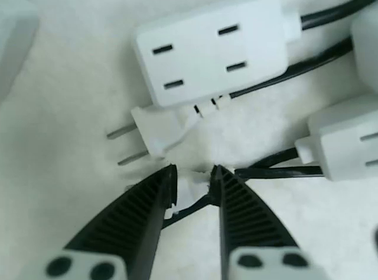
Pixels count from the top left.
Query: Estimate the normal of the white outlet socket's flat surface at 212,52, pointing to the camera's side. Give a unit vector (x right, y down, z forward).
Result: [-0.02, 0.51, -0.86]
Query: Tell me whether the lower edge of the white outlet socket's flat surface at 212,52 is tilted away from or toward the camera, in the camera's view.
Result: away
